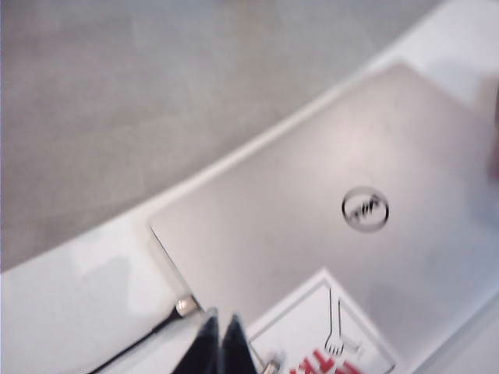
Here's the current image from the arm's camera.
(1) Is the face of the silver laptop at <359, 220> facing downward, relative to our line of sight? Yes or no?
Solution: no
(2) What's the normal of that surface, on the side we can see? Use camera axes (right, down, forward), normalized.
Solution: [-0.08, -0.48, -0.87]
